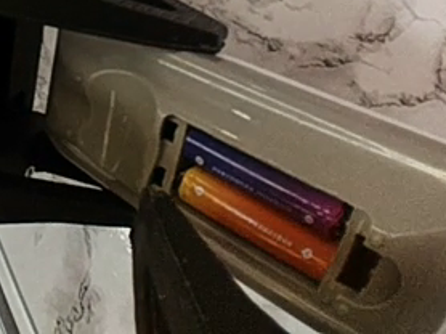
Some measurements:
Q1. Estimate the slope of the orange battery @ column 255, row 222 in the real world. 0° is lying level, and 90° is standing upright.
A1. 1°.

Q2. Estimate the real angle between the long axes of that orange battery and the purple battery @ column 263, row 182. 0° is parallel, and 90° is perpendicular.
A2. 1°.

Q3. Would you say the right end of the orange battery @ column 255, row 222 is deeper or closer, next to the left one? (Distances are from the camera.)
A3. Closer.

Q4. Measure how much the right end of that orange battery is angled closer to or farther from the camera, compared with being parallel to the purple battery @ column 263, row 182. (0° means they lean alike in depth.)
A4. 0°.

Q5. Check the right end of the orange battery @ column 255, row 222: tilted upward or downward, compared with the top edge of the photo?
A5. Down.

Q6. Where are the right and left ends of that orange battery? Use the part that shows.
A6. column 329, row 266 and column 183, row 177

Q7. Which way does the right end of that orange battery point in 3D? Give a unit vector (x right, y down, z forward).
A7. (0.77, 0.46, -0.45)

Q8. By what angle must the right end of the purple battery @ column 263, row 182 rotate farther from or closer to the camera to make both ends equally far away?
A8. Turn it farther from the camera by 23°.

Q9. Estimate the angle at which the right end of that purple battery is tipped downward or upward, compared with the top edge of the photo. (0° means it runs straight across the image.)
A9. Down by 28°.

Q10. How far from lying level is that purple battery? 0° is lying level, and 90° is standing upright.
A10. 1°.

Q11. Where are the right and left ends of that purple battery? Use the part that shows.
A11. column 343, row 224 and column 183, row 138

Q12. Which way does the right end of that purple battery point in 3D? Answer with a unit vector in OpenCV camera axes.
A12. (0.77, 0.45, -0.45)

